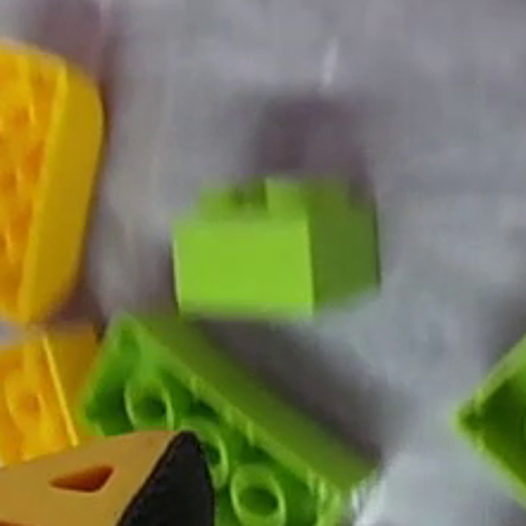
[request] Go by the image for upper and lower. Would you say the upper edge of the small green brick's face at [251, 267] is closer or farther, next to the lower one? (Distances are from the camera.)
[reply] Closer.
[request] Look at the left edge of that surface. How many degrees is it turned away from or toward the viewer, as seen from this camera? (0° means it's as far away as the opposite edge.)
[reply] 31 degrees away.
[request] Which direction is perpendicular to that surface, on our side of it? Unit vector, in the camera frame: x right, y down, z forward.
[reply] x=-0.50, y=0.13, z=-0.86
